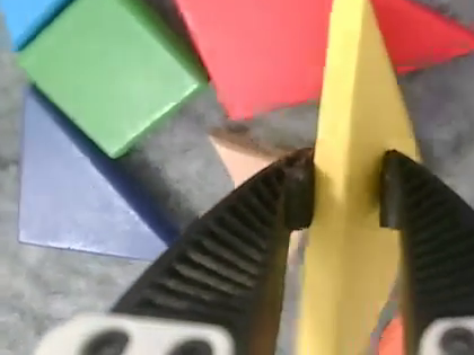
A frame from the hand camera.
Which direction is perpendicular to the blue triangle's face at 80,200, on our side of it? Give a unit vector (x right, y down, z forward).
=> (-0.22, 0.49, -0.84)
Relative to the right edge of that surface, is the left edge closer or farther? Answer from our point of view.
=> farther
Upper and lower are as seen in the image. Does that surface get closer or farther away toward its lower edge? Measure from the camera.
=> farther away
